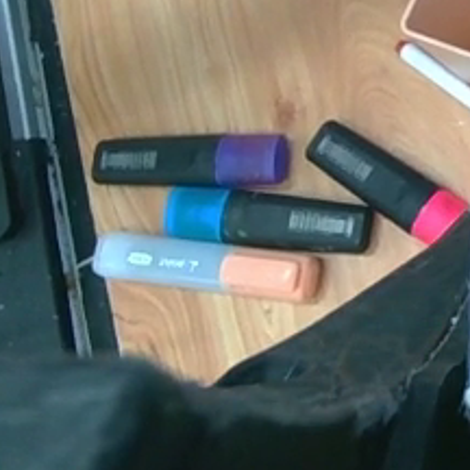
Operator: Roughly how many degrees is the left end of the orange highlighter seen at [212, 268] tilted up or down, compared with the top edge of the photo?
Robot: 8 deg up
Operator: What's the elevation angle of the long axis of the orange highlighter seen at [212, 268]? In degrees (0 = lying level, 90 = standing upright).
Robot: 2 deg
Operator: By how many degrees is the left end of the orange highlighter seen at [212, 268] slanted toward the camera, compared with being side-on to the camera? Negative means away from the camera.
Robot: -34
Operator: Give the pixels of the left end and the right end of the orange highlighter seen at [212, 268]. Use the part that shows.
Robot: [95, 252] and [321, 282]
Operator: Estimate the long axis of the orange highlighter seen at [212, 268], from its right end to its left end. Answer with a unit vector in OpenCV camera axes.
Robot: (-0.83, -0.14, 0.54)
